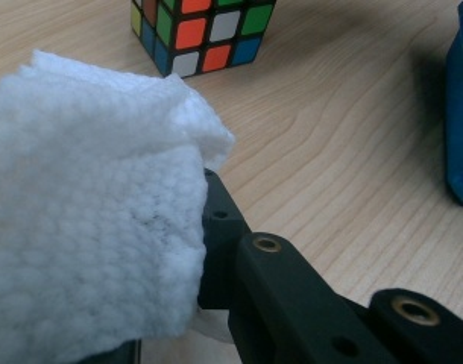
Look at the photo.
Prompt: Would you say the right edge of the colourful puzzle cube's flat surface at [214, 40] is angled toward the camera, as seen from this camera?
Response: no

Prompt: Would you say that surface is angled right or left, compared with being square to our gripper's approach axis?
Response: right

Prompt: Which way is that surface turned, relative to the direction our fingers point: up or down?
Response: down

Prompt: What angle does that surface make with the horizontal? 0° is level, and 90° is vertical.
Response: 89°

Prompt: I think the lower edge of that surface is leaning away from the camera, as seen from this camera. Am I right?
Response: yes

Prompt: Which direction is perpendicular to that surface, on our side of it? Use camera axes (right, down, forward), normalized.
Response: x=0.44, y=0.82, z=-0.37

